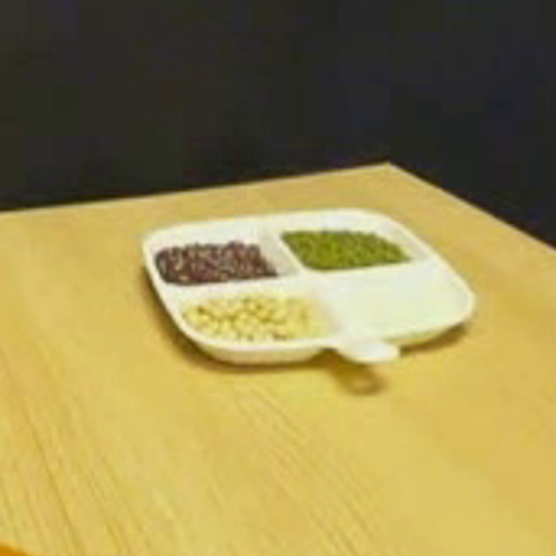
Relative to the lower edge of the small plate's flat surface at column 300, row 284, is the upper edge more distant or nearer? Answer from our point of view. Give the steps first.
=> Normal (right, down, forward): (0.12, -0.89, -0.44)
Result: more distant
